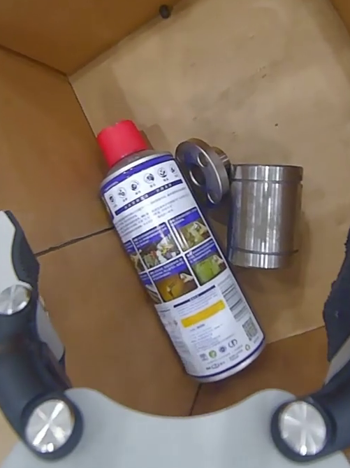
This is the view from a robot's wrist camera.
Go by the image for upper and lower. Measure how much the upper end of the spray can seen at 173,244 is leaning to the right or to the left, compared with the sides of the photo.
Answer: 26 degrees left
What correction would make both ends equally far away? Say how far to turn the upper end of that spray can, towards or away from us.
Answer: Turn it 2 degrees away from us
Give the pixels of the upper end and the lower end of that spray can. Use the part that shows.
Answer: 114,123 and 236,374
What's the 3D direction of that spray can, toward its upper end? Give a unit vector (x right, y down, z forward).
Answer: x=-0.44, y=-0.90, z=0.00
